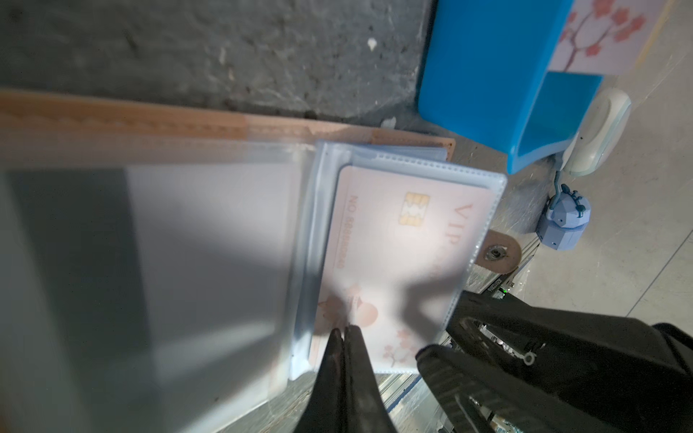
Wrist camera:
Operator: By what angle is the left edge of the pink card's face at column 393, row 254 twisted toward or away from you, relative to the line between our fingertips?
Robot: 6° toward me
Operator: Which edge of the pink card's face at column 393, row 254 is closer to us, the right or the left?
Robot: the left edge
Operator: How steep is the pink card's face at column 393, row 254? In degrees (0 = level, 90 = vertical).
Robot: 34°
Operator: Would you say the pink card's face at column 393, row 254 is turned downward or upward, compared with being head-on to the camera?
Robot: downward
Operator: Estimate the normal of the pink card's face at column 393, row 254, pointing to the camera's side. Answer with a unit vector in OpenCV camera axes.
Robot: x=0.10, y=0.41, z=-0.91
